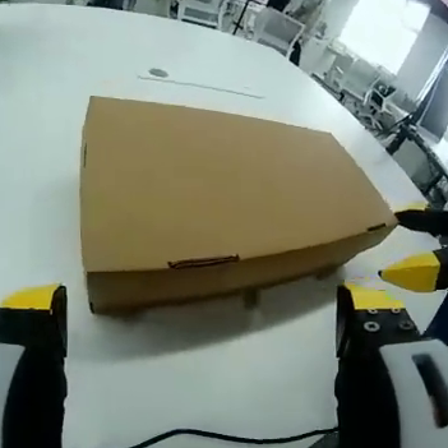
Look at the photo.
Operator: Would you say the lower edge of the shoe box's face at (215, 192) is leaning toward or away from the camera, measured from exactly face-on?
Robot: Toward the camera
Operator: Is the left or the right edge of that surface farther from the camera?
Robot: The right edge
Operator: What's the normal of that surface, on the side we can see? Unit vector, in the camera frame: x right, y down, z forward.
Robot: (0.39, -0.55, -0.74)
